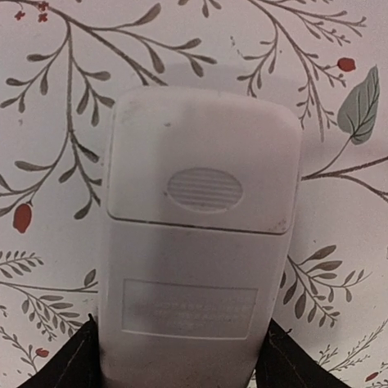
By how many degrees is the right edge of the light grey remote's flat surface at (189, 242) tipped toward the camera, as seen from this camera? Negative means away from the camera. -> -3
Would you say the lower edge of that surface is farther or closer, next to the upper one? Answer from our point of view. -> Farther
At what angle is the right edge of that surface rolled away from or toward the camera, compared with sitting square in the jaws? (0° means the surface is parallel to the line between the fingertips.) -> 0°
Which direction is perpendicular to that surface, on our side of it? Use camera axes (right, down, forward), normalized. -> x=0.07, y=0.14, z=-0.99
